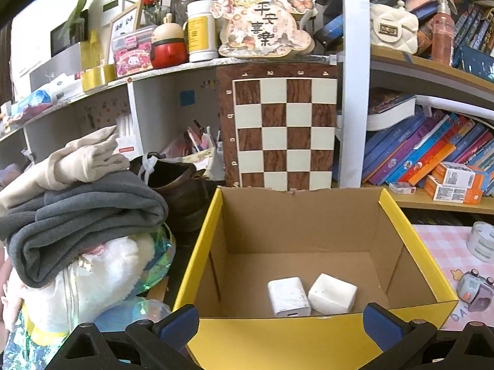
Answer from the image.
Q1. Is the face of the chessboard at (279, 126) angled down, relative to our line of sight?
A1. yes

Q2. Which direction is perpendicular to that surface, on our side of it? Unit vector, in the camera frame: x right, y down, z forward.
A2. x=-0.10, y=0.41, z=-0.91

